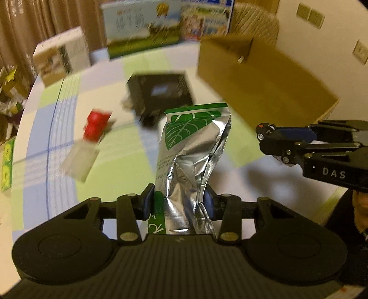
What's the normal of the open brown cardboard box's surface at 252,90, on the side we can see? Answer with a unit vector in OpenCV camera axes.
x=-0.86, y=0.42, z=-0.29

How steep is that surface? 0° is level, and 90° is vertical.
88 degrees

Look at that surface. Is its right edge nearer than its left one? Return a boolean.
True

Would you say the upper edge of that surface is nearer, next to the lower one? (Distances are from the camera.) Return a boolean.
True

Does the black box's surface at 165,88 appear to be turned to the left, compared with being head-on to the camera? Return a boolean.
False

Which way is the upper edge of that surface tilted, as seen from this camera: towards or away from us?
Away

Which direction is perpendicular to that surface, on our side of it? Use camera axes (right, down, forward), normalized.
x=0.59, y=-0.19, z=-0.79

